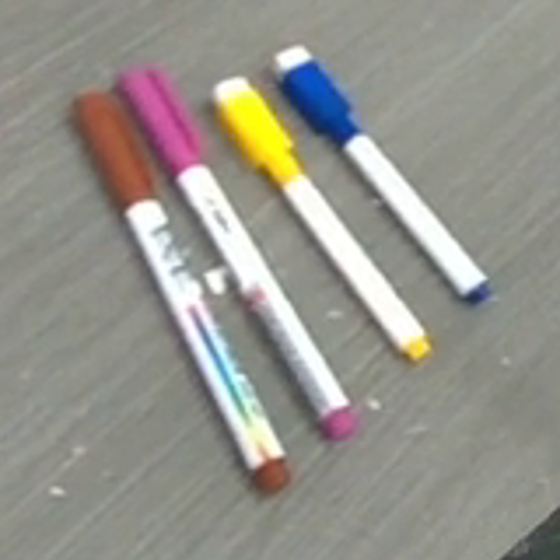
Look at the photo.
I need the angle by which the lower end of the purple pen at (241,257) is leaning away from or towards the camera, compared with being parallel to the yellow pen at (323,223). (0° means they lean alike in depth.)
Towards the camera by 4°.
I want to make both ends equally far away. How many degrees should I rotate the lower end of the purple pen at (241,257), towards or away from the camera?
Turn it away from the camera by 21°.
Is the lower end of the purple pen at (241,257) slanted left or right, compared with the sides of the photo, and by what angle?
Right by 30°.
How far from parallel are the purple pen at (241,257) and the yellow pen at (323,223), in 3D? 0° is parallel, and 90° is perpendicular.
6°.
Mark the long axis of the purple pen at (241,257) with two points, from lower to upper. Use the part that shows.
(347,436) and (132,69)
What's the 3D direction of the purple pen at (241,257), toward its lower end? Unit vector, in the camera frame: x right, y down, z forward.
(0.47, 0.82, -0.32)
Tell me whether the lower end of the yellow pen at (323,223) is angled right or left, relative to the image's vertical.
Right.
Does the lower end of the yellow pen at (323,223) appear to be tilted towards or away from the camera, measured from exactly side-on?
Towards the camera.
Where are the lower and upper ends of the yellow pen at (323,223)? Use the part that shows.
(421,359) and (221,82)
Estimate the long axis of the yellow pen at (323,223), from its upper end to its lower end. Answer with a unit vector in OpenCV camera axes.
(0.55, 0.80, -0.25)
